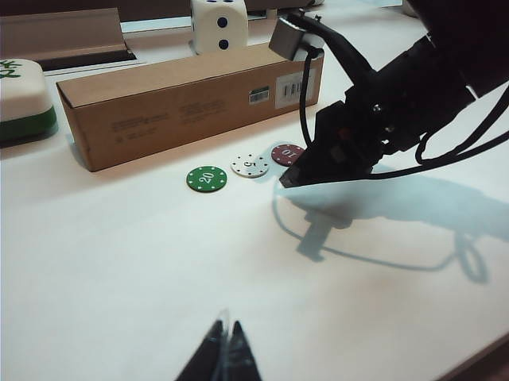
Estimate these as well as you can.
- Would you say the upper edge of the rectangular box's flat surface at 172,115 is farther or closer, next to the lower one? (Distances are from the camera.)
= Closer
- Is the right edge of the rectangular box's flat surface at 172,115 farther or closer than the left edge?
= Farther
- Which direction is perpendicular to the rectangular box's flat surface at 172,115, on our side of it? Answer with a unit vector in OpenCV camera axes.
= x=0.57, y=0.51, z=-0.65
